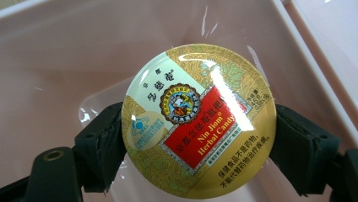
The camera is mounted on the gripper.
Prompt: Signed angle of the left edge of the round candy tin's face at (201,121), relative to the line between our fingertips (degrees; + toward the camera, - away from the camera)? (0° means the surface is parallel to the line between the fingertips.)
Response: 0

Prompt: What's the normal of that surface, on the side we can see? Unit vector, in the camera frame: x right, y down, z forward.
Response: x=0.02, y=0.01, z=-1.00

